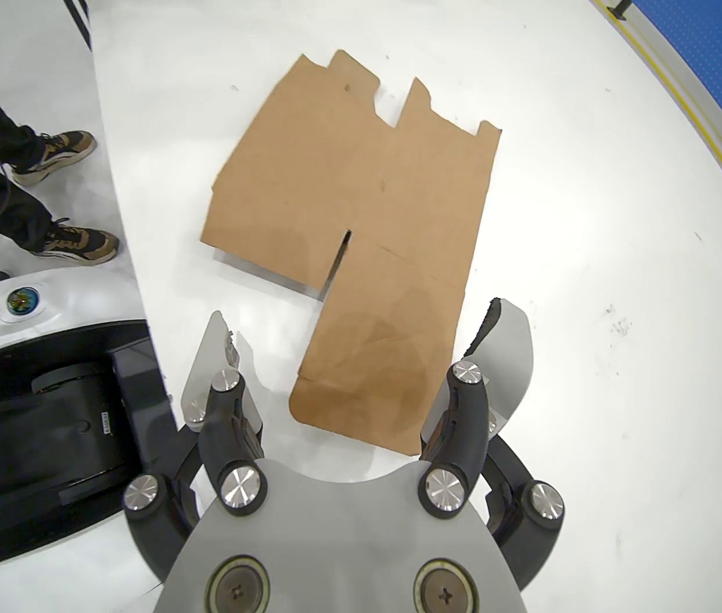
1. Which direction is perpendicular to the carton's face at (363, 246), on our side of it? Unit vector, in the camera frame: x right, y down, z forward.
(0.26, -0.18, -0.95)
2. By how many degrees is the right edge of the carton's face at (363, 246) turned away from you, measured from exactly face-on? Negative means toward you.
17
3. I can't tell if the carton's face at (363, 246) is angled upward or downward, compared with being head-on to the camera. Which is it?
upward
